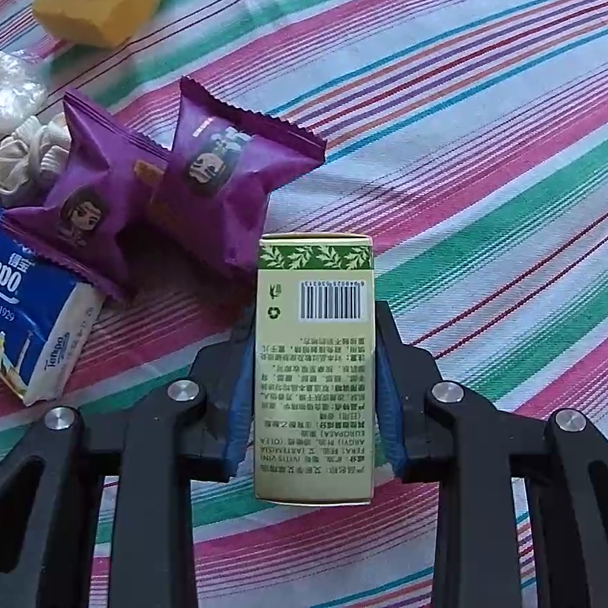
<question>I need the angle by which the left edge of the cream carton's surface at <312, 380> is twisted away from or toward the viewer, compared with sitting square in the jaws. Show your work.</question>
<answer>Normal (right, down, forward): [-0.08, -0.14, -0.99]
Line between the fingertips: [1.00, 0.00, -0.02]
Result: 4° away from the viewer</answer>
